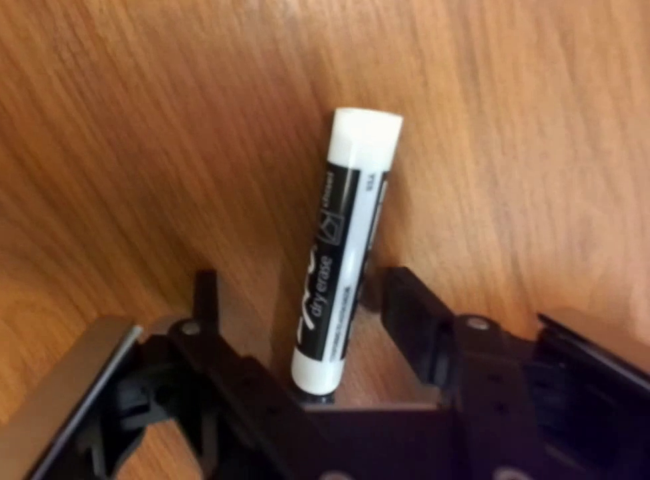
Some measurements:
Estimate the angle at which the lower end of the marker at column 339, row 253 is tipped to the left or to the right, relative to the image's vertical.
To the left by 12°.
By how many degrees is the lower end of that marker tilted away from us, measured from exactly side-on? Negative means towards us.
18
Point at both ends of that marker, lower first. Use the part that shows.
column 310, row 394 and column 369, row 109
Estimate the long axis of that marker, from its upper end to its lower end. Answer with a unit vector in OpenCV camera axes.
(-0.18, 0.95, 0.27)
